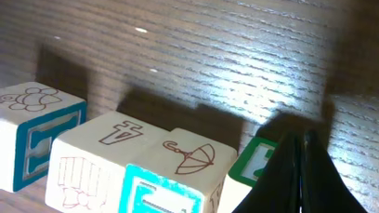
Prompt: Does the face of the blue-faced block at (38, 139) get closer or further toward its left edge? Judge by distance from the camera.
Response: Closer.

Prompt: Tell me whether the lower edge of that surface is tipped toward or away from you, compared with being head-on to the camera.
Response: Away.

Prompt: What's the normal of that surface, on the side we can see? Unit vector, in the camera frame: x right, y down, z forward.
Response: [0.86, 0.31, -0.41]

